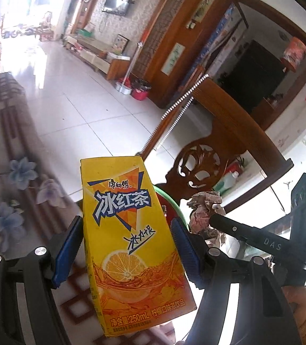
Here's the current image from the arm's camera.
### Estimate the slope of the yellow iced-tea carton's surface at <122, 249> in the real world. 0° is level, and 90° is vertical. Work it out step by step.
Normal (right, down, forward): [0.26, -0.62, -0.74]
Up: [0.44, -0.55, -0.71]
Result: 11 deg

